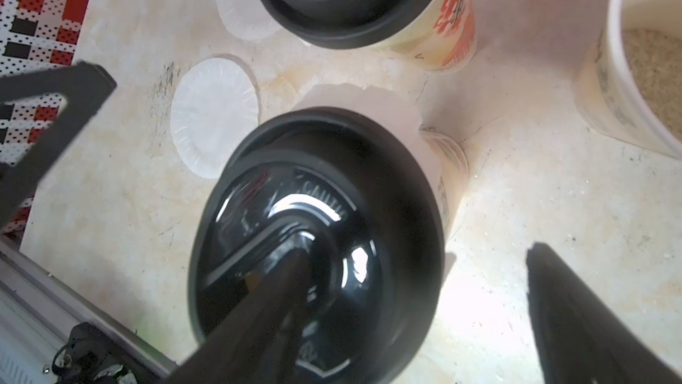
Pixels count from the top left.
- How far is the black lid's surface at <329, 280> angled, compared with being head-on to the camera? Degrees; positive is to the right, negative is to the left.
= -31
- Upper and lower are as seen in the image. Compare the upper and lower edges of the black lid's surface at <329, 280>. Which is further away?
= The lower edge
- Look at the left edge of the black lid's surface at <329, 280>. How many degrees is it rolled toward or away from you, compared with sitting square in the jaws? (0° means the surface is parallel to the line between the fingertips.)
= 14 degrees away from me
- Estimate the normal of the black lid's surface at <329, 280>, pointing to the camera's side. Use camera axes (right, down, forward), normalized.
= (-0.45, 0.24, -0.86)
